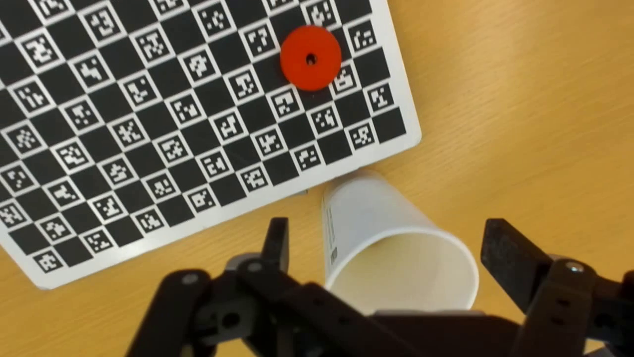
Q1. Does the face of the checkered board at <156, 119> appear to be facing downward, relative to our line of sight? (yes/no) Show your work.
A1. Normal (right, down, forward): (0.10, 0.35, -0.93)
Result: yes

